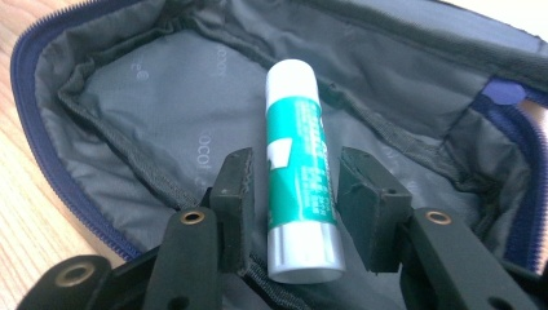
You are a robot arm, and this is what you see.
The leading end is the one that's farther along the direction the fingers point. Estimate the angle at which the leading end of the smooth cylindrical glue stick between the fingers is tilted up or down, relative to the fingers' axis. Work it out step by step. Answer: Ends: upper (290, 59); lower (305, 282)
Axis, lower to upper (right, down, forward): (-0.02, -0.85, 0.53)
Fingers: (-0.01, -0.31, 0.95)
Result: 40° up
